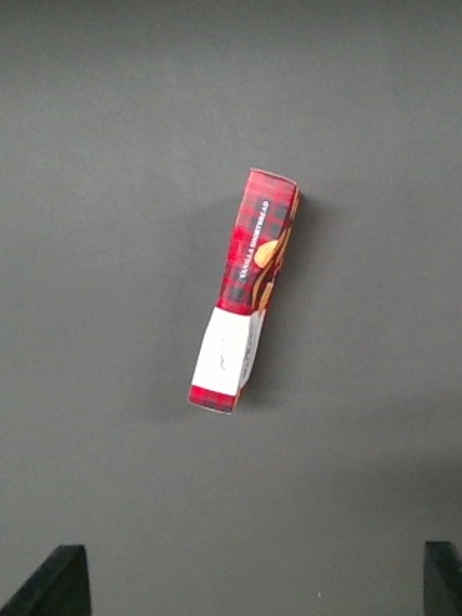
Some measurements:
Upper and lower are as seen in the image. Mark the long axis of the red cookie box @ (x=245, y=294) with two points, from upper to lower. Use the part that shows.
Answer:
(x=279, y=176) and (x=212, y=409)
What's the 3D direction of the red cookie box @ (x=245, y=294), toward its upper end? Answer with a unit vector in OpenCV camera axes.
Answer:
[0.27, -0.95, -0.15]
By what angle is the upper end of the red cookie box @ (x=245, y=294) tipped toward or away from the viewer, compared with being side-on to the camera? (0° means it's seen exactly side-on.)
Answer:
7 deg toward the viewer
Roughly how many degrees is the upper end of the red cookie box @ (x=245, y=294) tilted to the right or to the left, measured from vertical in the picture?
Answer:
16 deg to the right
